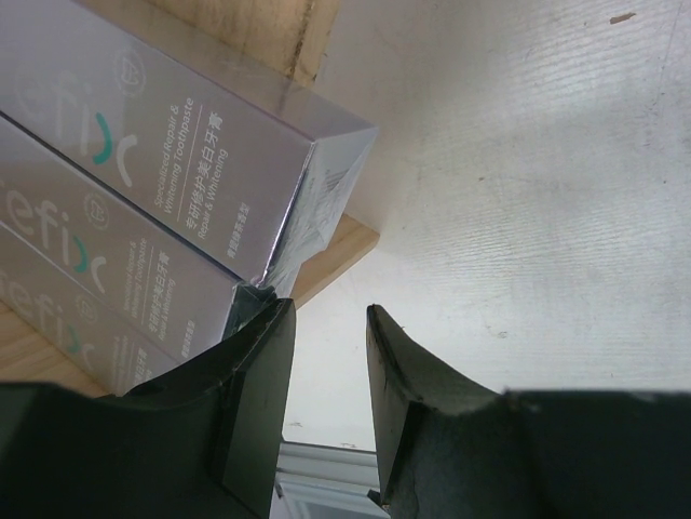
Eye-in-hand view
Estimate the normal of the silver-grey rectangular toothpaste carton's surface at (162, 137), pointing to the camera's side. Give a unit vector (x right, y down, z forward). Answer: (-0.42, 0.33, -0.85)
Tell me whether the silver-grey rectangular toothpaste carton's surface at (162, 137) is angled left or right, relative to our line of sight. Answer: left
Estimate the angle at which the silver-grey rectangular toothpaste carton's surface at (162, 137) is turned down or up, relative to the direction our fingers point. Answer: 28 degrees up
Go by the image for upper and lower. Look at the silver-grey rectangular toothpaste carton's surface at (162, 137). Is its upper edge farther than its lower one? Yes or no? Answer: no
